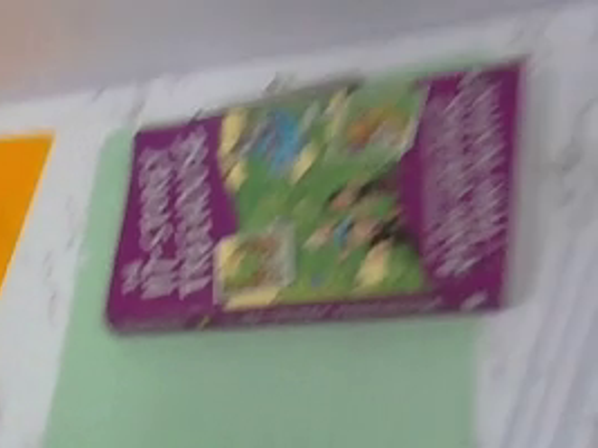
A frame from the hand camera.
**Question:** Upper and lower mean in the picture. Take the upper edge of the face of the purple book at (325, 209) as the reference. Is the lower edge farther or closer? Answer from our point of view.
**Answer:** closer

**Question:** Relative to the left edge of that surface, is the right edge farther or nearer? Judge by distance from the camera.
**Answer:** nearer

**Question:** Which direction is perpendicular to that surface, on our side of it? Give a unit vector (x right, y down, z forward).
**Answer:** x=-0.18, y=-0.58, z=-0.80

